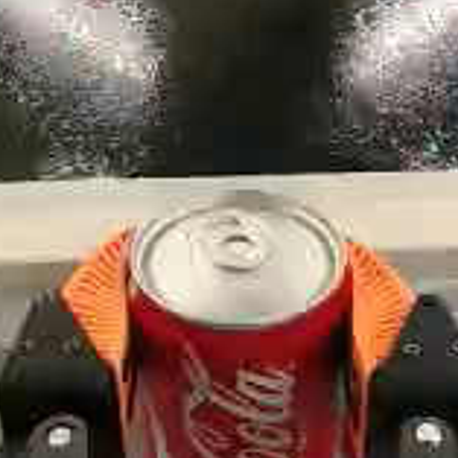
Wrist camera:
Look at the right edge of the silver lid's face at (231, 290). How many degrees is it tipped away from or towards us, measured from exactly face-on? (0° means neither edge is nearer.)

Towards by 1 deg

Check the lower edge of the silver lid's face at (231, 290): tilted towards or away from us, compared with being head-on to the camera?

Towards

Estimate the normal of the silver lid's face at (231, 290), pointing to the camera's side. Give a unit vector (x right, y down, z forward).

x=-0.01, y=-0.74, z=-0.67

